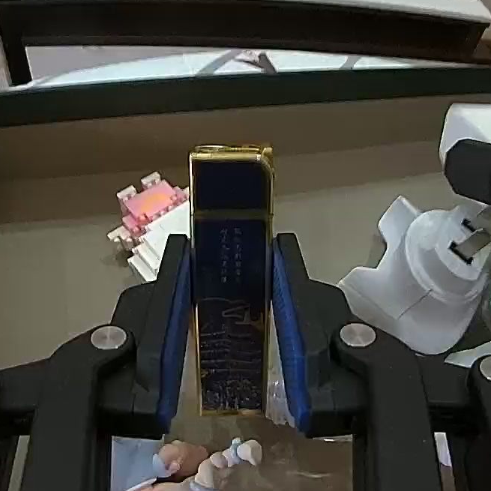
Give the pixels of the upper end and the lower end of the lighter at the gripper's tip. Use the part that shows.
column 227, row 145 and column 233, row 413
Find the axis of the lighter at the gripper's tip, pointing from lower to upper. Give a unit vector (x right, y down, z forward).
x=-0.01, y=-0.94, z=-0.33
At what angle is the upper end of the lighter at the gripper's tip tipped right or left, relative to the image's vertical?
Left by 1 deg.
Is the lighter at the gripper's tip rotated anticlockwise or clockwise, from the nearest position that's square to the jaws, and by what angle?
Anticlockwise by 2 deg.
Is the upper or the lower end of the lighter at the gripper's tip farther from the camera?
Lower.
